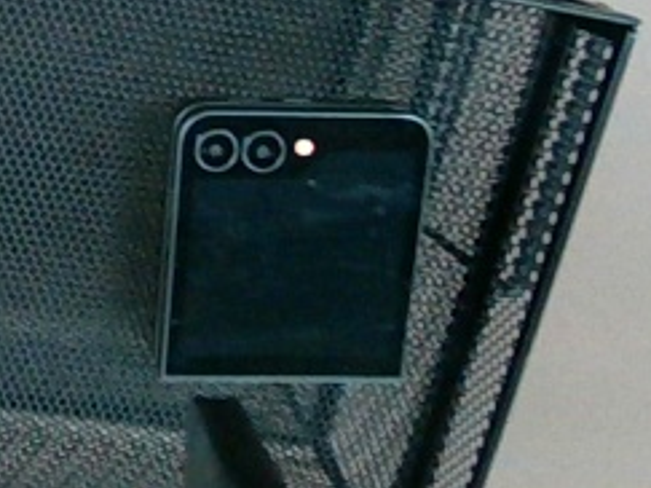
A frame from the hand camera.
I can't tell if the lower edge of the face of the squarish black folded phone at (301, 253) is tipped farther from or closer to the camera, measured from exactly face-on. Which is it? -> Farther.
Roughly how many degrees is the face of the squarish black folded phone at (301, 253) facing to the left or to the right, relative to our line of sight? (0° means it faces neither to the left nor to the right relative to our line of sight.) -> 20° right.
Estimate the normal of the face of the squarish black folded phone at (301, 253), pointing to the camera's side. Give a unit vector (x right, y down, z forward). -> (0.33, 0.39, -0.86)
